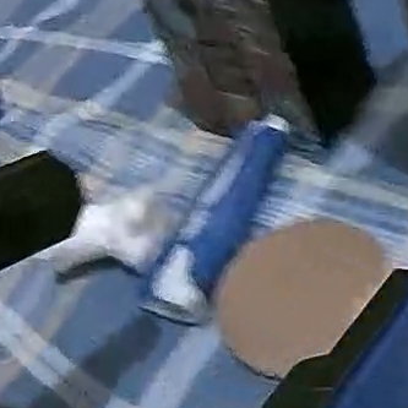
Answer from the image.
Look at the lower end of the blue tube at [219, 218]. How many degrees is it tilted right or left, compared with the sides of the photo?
left by 29 degrees

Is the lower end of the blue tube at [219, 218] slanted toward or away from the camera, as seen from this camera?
toward

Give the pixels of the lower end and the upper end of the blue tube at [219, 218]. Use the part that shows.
[166, 322] and [279, 117]

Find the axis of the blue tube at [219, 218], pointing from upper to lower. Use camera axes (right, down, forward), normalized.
x=-0.47, y=0.71, z=-0.52

